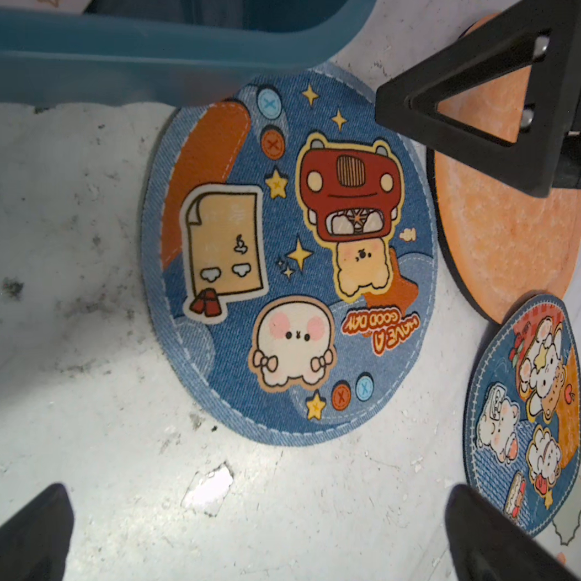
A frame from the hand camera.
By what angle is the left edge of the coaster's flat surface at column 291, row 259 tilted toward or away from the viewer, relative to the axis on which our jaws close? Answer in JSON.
{"direction": "toward", "degrees": 30}
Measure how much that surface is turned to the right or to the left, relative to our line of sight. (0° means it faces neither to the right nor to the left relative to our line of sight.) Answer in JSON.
{"direction": "right", "degrees": 34}
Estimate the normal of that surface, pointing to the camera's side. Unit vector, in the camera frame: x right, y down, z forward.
(0.56, 0.00, -0.83)
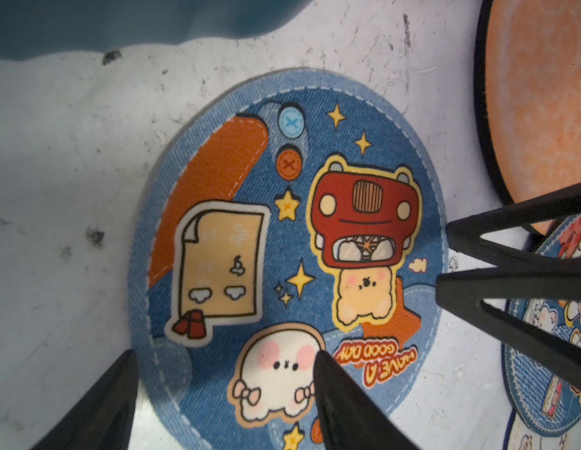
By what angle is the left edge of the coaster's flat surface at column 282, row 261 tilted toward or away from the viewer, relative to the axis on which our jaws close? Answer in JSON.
{"direction": "toward", "degrees": 19}
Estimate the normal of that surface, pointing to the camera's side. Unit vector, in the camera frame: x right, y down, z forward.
(0.54, 0.07, -0.84)
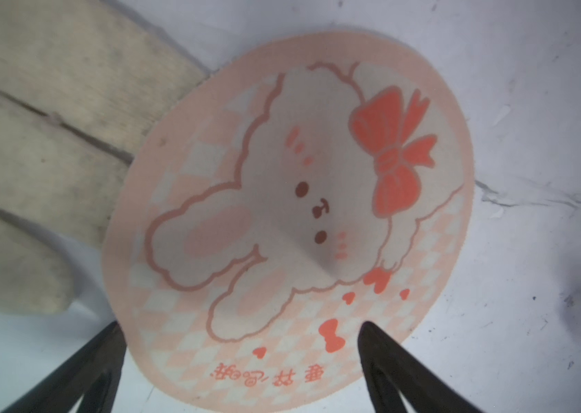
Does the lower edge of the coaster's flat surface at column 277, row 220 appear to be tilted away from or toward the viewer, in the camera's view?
away
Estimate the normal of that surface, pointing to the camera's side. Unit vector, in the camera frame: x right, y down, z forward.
(0.43, 0.35, -0.83)
